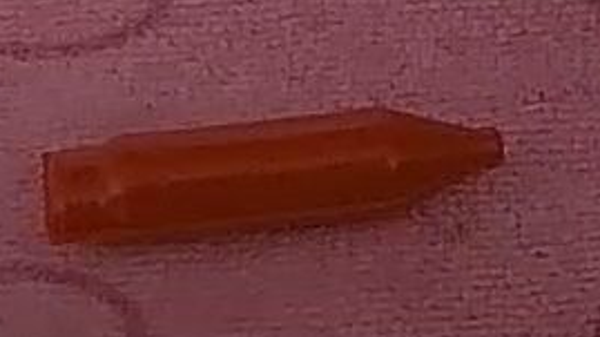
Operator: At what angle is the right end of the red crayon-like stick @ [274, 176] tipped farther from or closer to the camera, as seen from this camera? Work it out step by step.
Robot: Ends: right [503, 141]; left [44, 206]
Axis, left to right (right, down, forward): x=0.98, y=-0.14, z=0.13
Result: 7 deg farther
